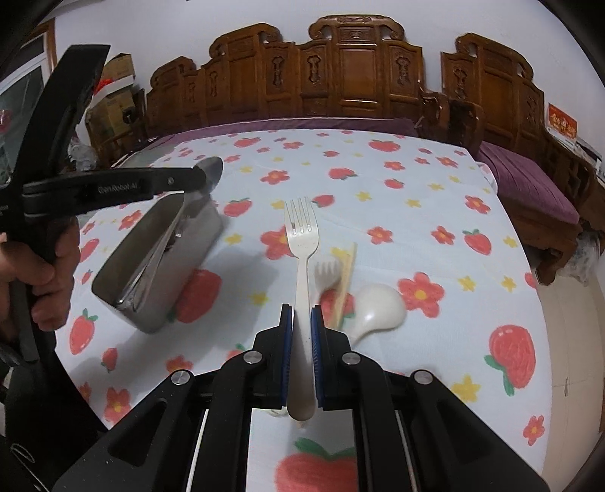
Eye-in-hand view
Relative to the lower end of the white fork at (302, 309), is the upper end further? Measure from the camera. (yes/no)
Yes

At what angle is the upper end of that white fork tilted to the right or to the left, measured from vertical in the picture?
1 deg to the right

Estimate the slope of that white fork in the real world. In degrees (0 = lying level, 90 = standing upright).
5 deg

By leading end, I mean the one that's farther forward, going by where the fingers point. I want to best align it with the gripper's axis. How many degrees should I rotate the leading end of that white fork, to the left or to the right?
Turn it 1 deg to the left

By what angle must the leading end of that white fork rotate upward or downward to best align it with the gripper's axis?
Turn it 28 deg downward

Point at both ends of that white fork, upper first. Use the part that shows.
(304, 196) and (301, 421)

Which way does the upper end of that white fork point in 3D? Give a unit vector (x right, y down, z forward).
x=0.01, y=-0.65, z=0.76

